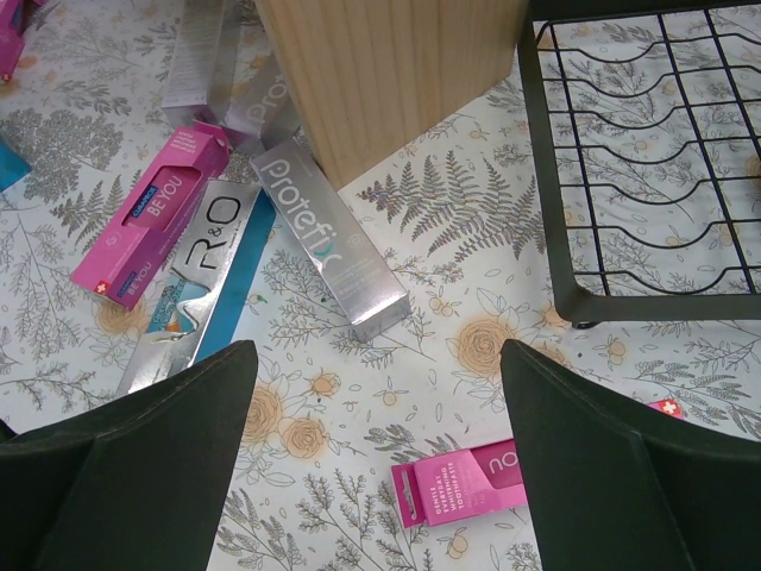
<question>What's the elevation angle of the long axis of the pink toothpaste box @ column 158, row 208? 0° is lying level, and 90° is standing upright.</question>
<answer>1 degree</answer>
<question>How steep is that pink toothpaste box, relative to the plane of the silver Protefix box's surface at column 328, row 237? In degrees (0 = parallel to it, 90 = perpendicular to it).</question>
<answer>0 degrees</answer>
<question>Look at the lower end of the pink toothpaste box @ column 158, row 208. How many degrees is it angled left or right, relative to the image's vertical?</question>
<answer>Left by 34 degrees</answer>
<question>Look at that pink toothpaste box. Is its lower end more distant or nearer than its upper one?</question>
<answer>Nearer</answer>
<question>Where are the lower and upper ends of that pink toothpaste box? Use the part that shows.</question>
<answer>column 100, row 296 and column 214, row 124</answer>
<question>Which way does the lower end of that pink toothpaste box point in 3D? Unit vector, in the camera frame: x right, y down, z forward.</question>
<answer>[-0.38, 0.86, -0.33]</answer>
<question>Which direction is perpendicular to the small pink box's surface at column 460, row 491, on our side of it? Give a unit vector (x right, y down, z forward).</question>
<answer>[-0.11, -0.41, -0.90]</answer>
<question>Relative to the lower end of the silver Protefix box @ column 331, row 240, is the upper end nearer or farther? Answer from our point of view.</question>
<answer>Farther</answer>
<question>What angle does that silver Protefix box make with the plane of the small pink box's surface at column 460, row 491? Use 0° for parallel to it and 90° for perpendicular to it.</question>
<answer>1 degree</answer>
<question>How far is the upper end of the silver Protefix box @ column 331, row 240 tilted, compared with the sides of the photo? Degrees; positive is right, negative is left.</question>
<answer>-34</answer>
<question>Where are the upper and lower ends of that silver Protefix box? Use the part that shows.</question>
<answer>column 269, row 148 and column 390, row 326</answer>
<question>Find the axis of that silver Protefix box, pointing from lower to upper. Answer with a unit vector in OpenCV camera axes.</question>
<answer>[-0.53, -0.75, 0.40]</answer>
